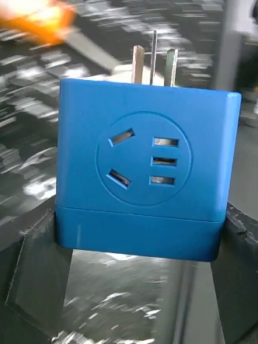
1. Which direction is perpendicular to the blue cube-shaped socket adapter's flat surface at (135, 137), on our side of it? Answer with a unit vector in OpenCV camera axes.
(-0.09, 0.20, -0.98)
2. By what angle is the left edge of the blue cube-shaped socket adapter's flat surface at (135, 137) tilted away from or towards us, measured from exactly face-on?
Away by 4 degrees.
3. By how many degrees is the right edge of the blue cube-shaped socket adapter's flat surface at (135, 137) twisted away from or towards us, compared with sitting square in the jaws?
Towards by 2 degrees.
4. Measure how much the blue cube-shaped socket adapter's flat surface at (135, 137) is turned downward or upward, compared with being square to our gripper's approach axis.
Up by 40 degrees.
